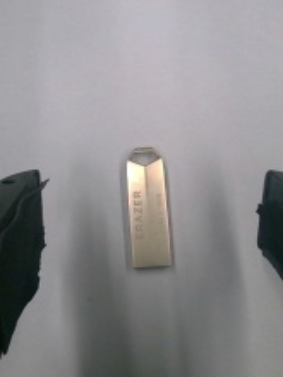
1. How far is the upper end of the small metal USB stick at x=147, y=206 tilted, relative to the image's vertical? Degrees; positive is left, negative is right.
3
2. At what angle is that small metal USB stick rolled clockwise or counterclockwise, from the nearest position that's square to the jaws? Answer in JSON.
{"direction": "counterclockwise", "degrees": 3}
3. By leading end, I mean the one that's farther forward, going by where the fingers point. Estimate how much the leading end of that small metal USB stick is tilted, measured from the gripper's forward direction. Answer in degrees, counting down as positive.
-61
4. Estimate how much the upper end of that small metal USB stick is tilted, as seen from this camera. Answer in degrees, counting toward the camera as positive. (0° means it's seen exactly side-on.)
-5
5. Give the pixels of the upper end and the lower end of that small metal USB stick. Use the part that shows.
x=143, y=147 and x=151, y=267
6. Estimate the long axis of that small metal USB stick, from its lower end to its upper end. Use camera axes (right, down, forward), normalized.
(-0.06, -0.99, 0.14)
